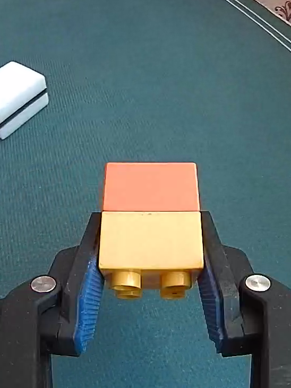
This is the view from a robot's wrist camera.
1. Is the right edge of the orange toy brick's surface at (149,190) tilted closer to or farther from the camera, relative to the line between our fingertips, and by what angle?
closer by 2°
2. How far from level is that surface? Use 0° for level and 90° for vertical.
5°
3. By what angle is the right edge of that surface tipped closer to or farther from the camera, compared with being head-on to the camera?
closer by 2°
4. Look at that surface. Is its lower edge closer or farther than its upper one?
closer
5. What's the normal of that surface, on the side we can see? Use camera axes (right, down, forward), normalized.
(-0.03, -0.49, -0.87)
